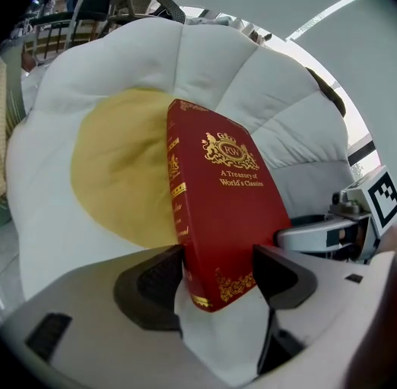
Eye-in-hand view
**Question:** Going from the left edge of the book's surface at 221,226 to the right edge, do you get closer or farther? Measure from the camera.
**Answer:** Farther.

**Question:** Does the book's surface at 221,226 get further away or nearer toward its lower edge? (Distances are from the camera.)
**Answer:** Nearer.

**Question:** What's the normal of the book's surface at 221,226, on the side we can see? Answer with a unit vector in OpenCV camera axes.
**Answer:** [0.39, -0.40, -0.83]

